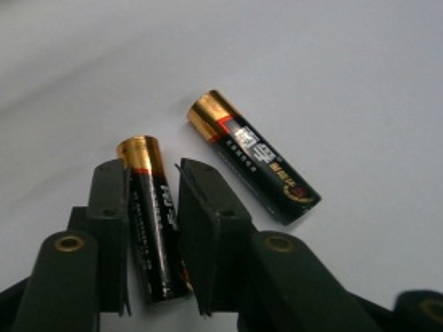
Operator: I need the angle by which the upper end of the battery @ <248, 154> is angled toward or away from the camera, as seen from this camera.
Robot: 7° away
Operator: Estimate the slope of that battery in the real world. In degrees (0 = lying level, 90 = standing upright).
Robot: 1°
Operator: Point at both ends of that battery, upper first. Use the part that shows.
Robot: <199, 98> and <301, 214>
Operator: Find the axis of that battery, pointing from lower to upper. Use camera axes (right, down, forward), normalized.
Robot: (-0.62, -0.77, 0.13)
